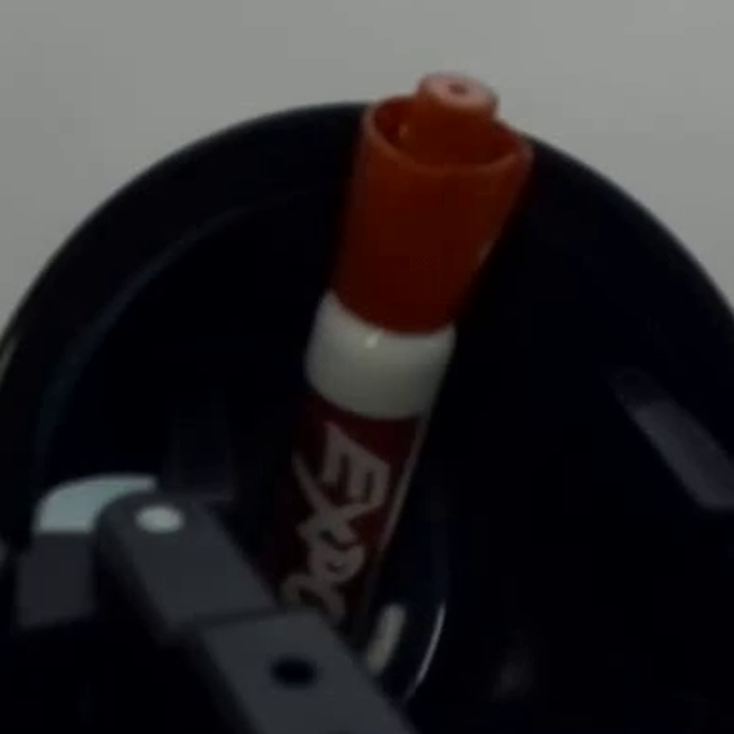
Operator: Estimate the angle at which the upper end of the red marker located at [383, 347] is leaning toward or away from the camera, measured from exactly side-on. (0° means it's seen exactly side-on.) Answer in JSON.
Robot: {"direction": "toward", "degrees": 32}
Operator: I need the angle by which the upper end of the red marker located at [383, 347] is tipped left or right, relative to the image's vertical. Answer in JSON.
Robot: {"direction": "right", "degrees": 15}
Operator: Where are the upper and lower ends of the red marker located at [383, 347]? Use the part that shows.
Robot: [456, 75] and [311, 619]
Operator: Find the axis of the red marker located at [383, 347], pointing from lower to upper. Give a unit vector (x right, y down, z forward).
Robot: [0.22, -0.82, -0.52]
